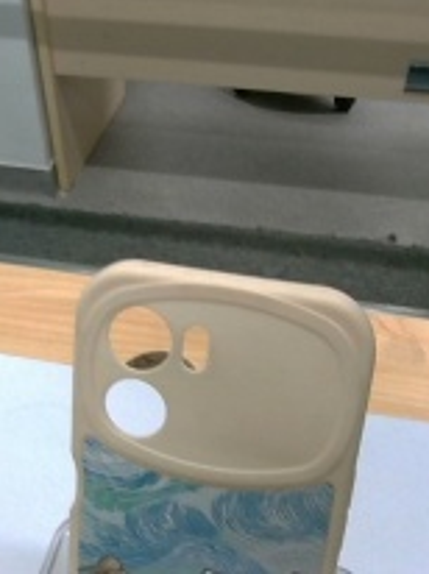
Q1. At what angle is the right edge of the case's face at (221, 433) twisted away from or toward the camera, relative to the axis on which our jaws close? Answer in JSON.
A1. {"direction": "toward", "degrees": 12}

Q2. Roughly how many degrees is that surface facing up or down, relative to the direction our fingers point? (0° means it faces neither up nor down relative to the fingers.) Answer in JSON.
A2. {"direction": "up", "degrees": 4}

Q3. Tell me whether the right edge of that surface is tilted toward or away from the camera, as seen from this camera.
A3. Toward

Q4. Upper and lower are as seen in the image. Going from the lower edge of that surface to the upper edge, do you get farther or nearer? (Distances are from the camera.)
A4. Nearer

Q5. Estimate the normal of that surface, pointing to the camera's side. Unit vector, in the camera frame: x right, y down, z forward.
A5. (-0.15, 0.30, -0.94)

